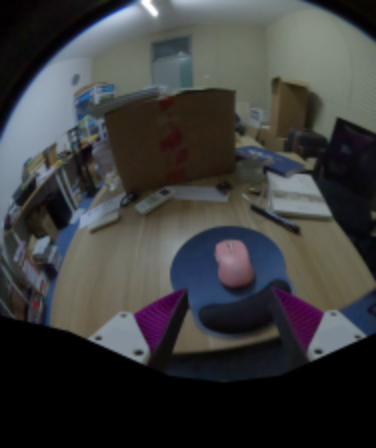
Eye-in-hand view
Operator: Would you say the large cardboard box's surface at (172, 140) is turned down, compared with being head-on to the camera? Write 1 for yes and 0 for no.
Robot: 1
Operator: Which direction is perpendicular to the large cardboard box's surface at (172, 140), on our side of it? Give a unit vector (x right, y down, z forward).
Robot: (0.15, 0.65, -0.74)
